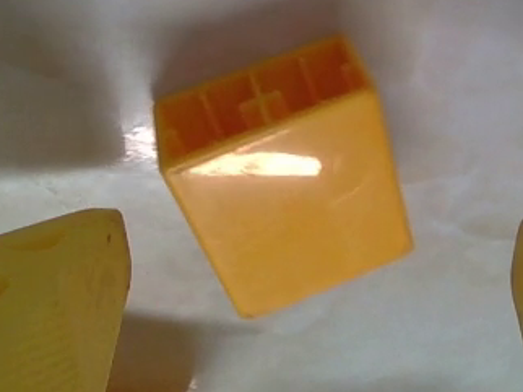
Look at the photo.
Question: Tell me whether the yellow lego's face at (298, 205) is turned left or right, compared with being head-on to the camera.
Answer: right

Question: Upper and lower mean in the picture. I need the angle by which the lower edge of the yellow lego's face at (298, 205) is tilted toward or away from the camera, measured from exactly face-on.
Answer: 47° away

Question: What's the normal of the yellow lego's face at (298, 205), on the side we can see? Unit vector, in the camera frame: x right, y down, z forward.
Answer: [0.20, 0.70, -0.69]

